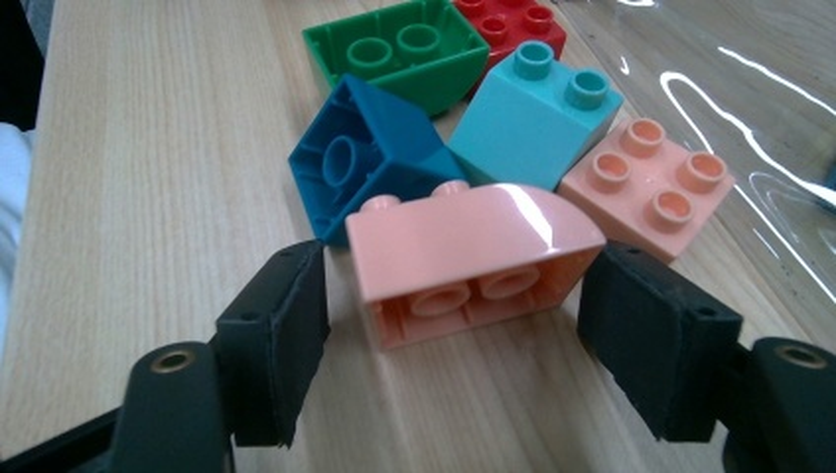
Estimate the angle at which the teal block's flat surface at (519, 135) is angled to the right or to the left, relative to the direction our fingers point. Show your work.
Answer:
Normal (right, down, forward): x=-0.48, y=0.11, z=-0.87
Fingers: x=-0.01, y=-0.31, z=0.95
Result: Left by 29°
